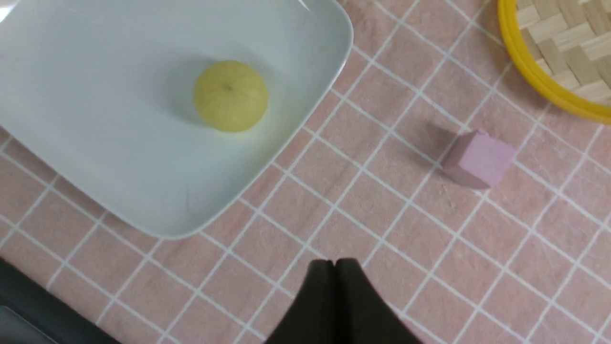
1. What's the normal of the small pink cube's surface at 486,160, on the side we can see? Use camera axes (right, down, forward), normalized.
x=0.01, y=-0.09, z=-1.00
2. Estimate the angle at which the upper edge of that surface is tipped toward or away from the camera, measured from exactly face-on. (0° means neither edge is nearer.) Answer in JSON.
{"direction": "away", "degrees": 7}
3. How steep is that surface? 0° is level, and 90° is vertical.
2 degrees
